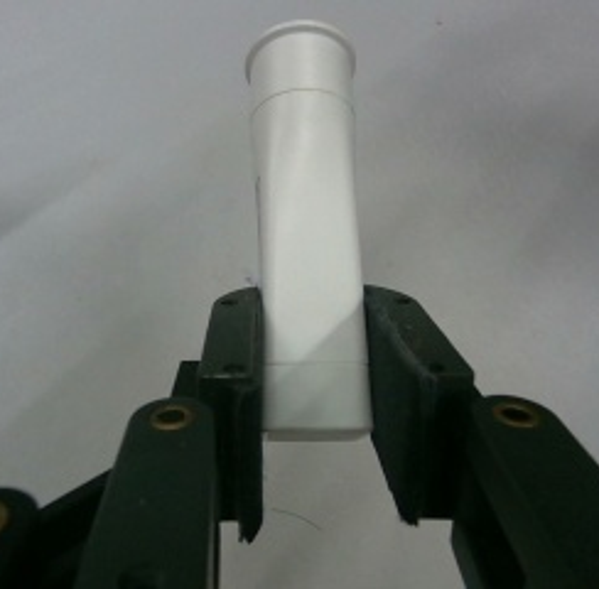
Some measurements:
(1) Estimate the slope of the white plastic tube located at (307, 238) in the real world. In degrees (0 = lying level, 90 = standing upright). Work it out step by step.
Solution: Ends: upper (293, 22); lower (320, 439)
Axis, lower to upper (right, down, forward): (-0.05, -0.95, 0.32)
Up: (0.19, -0.52, -0.83)
Result: 13 deg.
